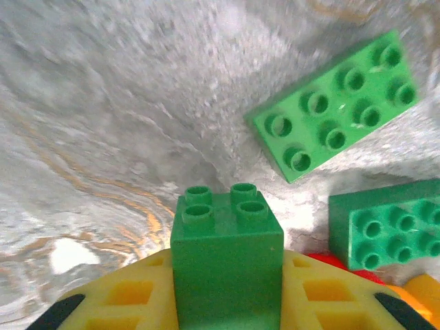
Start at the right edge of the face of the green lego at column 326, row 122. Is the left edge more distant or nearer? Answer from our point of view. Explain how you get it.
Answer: Normal (right, down, forward): (0.10, 0.26, -0.96)
Result: nearer
